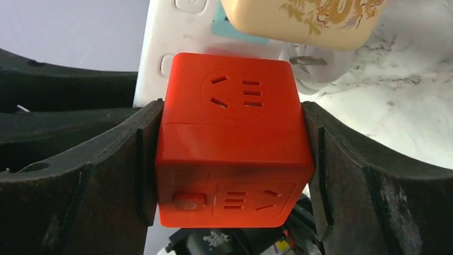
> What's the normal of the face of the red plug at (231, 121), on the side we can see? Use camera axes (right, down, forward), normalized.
[0.08, -0.60, -0.80]
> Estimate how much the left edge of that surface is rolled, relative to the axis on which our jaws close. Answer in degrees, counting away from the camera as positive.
-8
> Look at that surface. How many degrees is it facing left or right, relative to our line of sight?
7° right
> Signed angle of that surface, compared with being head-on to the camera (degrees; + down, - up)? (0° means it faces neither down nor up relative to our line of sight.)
-38
